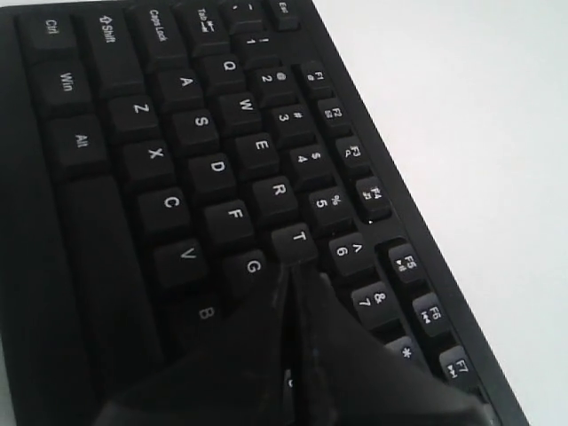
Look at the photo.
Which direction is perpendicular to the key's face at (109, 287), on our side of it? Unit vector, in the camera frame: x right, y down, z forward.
[0.23, -0.37, -0.90]
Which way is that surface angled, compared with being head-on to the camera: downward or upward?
Up
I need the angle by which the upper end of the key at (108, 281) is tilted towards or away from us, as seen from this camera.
Away by 16 degrees
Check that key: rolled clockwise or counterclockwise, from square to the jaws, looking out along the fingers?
CCW
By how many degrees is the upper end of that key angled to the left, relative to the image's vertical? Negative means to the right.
14
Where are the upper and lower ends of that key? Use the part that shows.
(83, 180) and (134, 386)
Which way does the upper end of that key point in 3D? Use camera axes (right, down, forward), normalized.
[-0.36, -0.89, 0.27]
